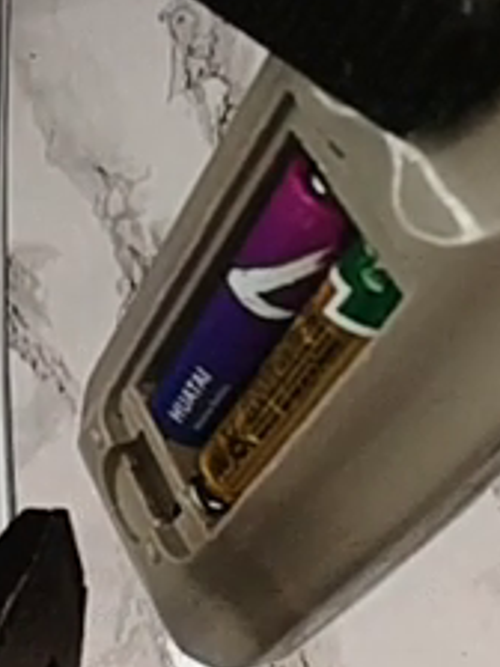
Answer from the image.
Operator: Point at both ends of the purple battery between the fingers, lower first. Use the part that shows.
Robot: <170, 438> and <333, 175>
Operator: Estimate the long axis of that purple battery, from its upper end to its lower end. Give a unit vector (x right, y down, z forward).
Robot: x=-0.39, y=0.61, z=0.69
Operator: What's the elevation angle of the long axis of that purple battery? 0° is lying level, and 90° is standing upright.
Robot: 46°.
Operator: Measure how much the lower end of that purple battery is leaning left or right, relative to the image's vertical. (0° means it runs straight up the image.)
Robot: Left by 32°.
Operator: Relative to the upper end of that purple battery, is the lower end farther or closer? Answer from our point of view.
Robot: Farther.
